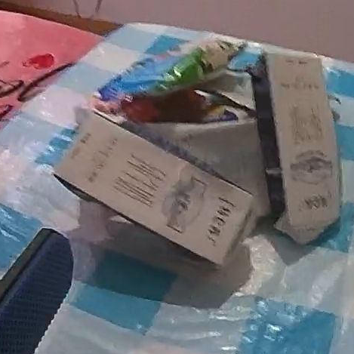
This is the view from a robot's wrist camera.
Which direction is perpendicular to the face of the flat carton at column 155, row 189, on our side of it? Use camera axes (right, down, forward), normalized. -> x=-0.03, y=-0.29, z=-0.96
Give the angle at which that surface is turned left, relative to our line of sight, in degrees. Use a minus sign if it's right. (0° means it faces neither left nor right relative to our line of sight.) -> 4
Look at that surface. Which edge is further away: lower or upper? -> Upper
